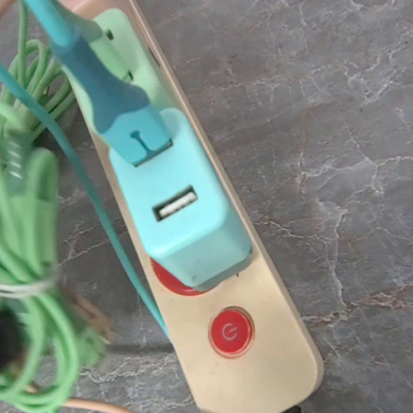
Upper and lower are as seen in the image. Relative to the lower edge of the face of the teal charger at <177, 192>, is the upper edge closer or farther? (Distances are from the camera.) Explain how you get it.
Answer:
Normal (right, down, forward): [-0.28, -0.33, -0.90]
Result: farther
